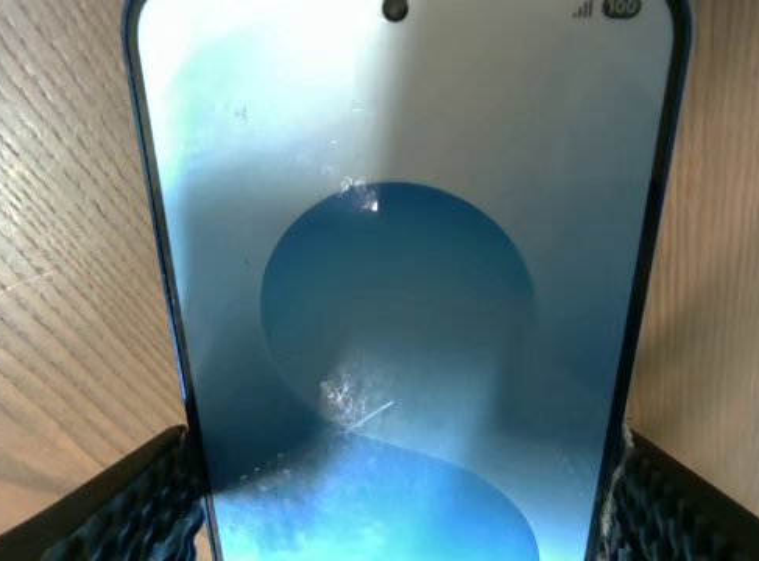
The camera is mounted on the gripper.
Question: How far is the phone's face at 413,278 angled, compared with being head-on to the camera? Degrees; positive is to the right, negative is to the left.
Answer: -2

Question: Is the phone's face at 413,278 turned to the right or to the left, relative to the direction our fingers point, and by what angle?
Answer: 2° left

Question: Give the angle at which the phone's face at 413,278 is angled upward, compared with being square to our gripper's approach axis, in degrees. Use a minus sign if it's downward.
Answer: 6

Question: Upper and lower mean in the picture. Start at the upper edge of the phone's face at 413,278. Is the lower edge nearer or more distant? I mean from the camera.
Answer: more distant

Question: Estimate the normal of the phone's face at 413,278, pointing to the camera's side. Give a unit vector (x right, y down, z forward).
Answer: x=-0.09, y=0.34, z=-0.94

